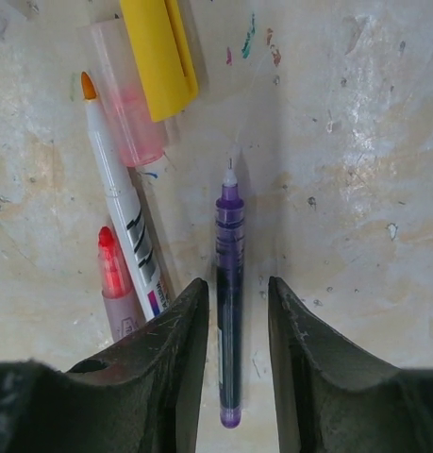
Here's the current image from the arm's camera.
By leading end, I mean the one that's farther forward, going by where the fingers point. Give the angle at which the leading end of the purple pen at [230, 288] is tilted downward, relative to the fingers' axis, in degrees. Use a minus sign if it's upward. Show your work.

Ends: upper [230, 159]; lower [230, 427]
Axis, lower to upper (right, down, forward): [-0.01, -0.88, -0.47]
Fingers: [0.05, -0.76, 0.65]
Result: -69

